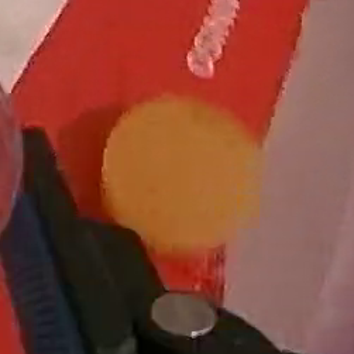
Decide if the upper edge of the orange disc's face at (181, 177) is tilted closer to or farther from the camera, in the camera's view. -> Farther
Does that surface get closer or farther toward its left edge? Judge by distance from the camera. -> Closer
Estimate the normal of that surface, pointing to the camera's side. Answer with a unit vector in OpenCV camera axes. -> (0.27, -0.41, -0.87)
